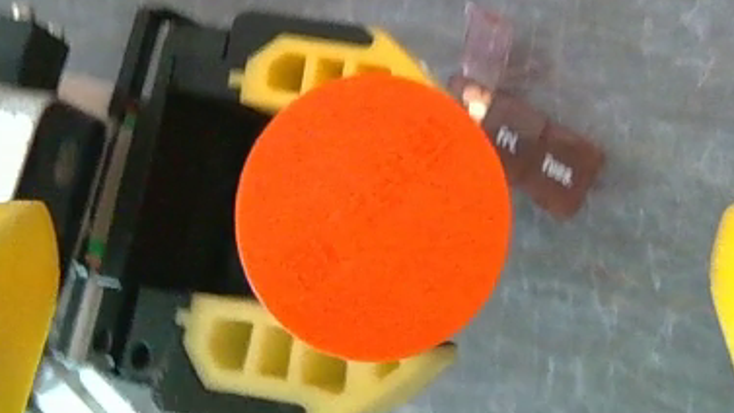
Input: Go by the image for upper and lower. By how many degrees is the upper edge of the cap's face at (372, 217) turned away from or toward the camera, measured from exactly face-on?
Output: away from the camera by 2°
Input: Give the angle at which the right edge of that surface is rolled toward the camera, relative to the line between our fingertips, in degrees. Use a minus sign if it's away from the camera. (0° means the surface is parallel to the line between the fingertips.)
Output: -4
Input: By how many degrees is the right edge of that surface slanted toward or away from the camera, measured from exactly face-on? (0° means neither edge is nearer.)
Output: away from the camera by 4°
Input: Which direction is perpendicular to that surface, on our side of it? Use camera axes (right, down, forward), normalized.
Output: x=0.06, y=-0.04, z=-1.00
